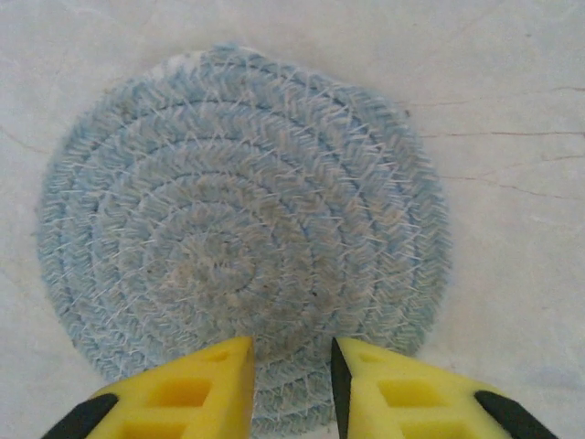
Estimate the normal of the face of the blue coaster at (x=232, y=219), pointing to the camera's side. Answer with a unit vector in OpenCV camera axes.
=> (-0.13, 0.21, -0.97)
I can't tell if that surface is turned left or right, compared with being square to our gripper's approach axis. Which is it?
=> left
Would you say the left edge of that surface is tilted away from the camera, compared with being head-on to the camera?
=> yes
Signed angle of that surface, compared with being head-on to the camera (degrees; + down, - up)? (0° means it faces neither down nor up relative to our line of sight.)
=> 13
